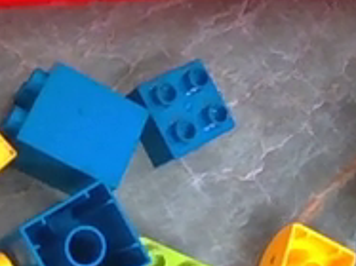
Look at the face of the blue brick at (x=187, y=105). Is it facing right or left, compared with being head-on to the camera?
right
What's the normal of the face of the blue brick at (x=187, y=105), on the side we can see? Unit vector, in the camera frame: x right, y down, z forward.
(0.41, -0.22, -0.89)
